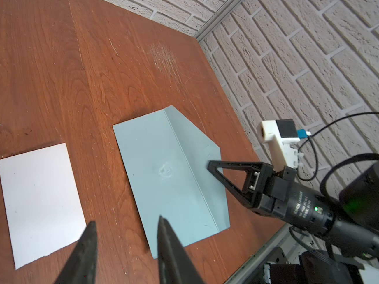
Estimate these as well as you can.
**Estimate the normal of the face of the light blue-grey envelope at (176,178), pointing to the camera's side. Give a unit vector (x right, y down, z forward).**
[0.15, -0.25, -0.96]

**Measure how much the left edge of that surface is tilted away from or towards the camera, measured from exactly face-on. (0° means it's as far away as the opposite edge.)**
5 deg towards the camera

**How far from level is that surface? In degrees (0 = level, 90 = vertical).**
42 deg

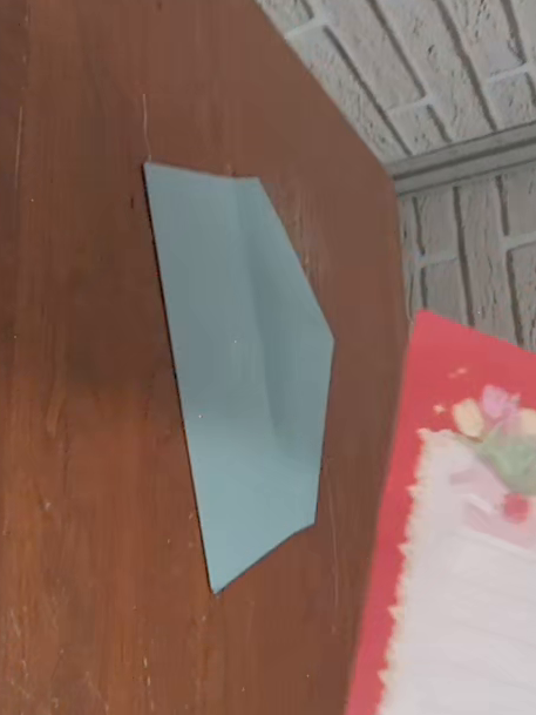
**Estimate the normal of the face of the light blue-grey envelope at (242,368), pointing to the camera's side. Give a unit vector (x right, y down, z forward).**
[0.89, -0.13, -0.43]

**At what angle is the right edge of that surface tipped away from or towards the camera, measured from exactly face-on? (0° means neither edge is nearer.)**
62 deg away from the camera

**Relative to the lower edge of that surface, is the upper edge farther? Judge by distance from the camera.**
yep

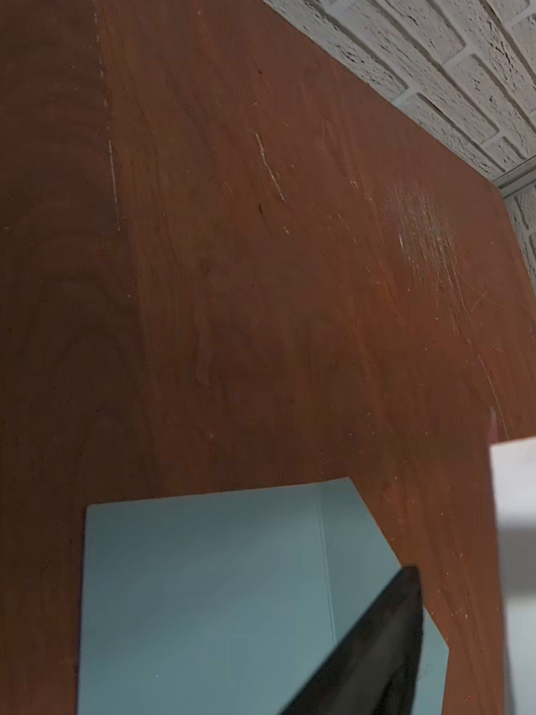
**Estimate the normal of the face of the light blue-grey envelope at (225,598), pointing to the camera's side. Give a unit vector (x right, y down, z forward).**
[0.59, -0.36, -0.72]

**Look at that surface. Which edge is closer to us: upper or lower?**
the lower edge

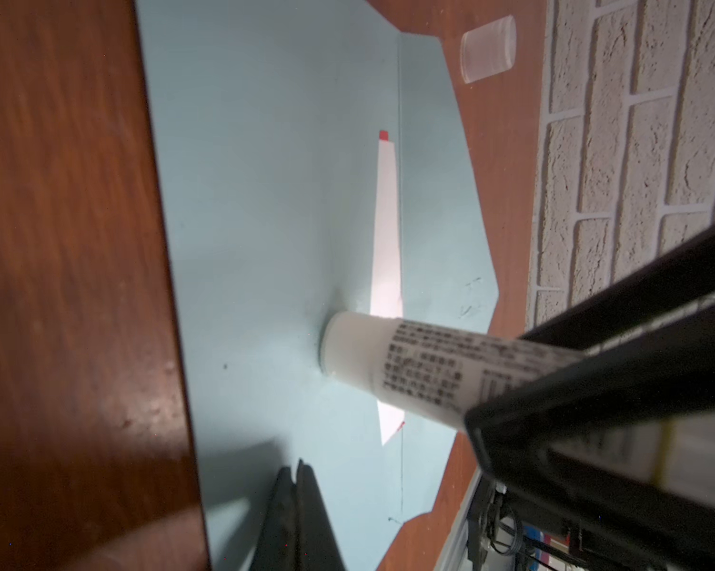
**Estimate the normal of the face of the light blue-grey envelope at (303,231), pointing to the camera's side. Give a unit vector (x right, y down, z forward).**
[0.86, 0.07, -0.51]

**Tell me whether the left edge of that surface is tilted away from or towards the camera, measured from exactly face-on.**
towards the camera

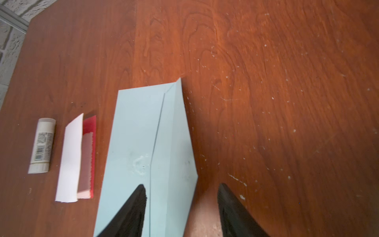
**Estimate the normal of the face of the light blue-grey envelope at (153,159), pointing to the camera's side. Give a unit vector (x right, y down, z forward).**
[-0.31, -0.23, -0.92]

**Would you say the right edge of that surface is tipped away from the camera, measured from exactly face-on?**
nope

